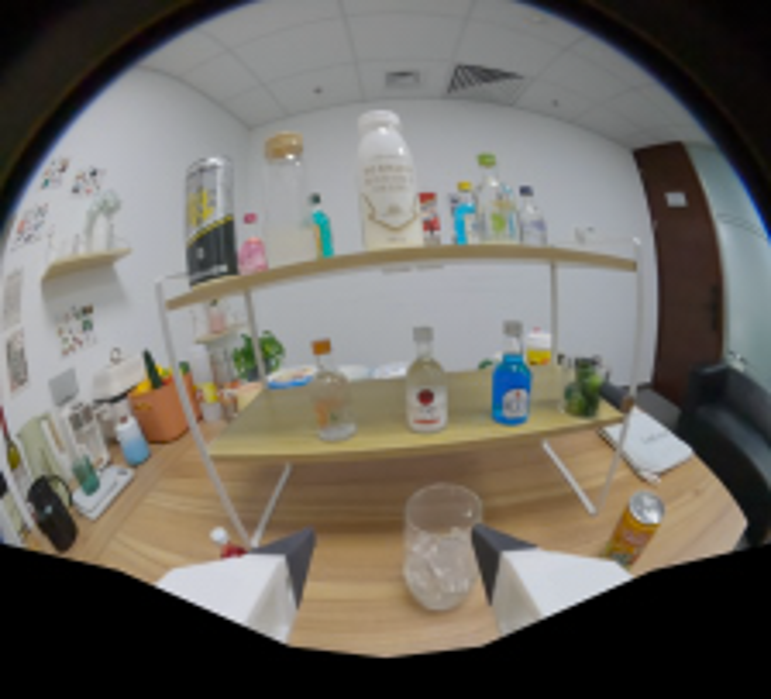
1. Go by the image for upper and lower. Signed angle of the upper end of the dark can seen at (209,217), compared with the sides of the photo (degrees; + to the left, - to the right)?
1
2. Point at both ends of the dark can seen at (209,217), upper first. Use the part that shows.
(211,158) and (214,278)
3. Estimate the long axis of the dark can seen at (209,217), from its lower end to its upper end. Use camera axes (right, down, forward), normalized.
(-0.10, -0.97, -0.22)
